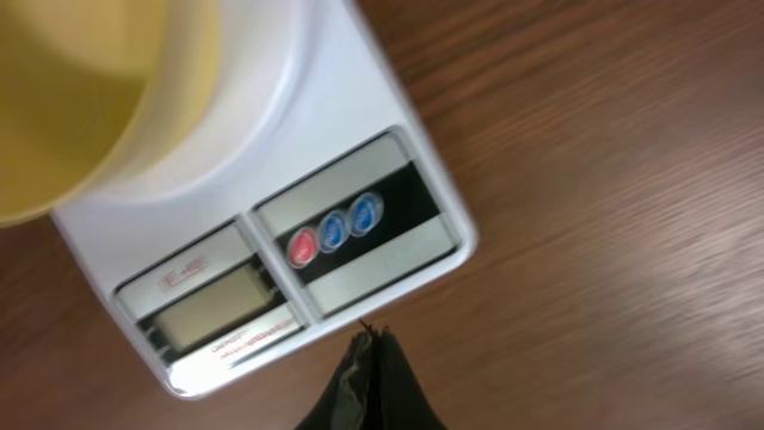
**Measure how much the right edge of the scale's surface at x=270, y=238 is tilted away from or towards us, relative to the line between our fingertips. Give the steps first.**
Normal (right, down, forward): [-0.04, 0.20, -0.98]
Line between the fingertips: [1.00, 0.01, 0.00]
Result: towards us by 2°

